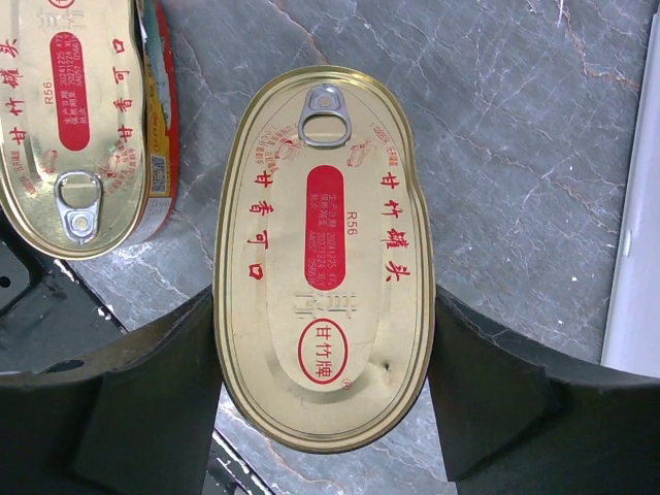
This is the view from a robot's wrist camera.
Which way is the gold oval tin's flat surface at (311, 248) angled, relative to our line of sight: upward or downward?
up
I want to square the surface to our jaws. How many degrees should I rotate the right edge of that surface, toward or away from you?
turn it 1 deg toward me
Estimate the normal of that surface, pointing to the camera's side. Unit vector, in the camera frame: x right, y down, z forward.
x=0.03, y=-0.23, z=-0.97
